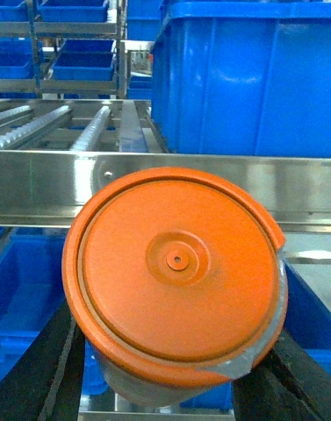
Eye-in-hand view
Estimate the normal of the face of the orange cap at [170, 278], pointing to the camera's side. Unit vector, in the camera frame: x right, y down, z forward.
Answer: x=0.16, y=-0.25, z=-0.95
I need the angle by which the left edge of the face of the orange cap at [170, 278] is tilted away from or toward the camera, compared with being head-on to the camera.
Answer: Toward by 10 deg.
